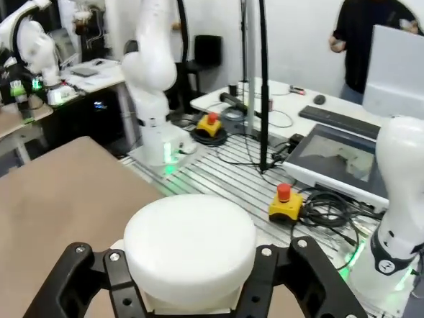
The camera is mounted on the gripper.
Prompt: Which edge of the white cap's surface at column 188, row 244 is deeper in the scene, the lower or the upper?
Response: upper

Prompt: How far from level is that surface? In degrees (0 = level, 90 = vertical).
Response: 4°

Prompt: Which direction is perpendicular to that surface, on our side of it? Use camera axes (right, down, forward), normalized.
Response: x=-0.03, y=-0.86, z=-0.50

